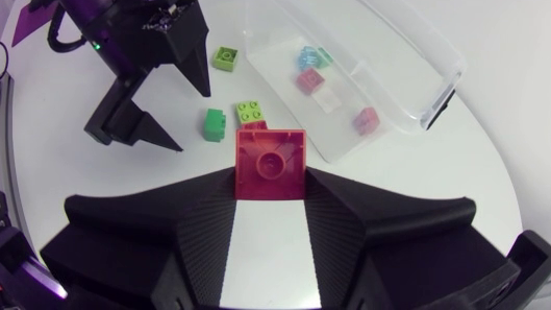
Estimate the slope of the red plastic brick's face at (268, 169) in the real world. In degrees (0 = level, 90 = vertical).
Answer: 21°.
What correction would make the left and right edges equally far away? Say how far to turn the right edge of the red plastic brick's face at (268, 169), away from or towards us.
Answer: 0°.
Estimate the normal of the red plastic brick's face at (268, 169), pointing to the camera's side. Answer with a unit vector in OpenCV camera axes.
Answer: (0.04, -0.03, -1.00)
